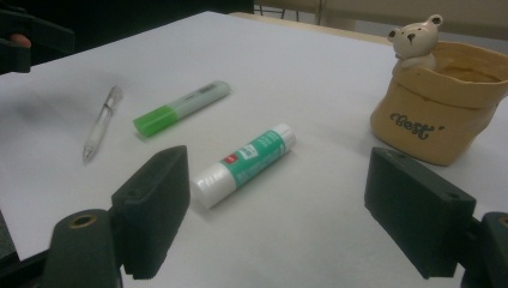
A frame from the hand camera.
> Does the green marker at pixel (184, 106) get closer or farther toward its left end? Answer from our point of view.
Closer.
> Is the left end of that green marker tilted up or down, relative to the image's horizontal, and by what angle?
27 deg down.
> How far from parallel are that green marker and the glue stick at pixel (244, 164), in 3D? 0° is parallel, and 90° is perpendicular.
3 deg.
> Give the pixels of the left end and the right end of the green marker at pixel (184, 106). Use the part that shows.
(137, 129) and (228, 84)
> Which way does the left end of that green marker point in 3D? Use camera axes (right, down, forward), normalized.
(-0.70, 0.49, -0.51)
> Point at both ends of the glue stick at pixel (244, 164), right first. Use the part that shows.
(292, 131) and (195, 198)
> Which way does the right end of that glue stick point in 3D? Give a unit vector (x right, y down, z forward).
(0.73, -0.48, 0.48)
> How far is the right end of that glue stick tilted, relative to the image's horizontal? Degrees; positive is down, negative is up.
-35
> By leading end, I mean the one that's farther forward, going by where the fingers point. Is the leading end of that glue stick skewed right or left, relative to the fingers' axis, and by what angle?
51 deg right.
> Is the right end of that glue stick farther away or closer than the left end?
Farther away.
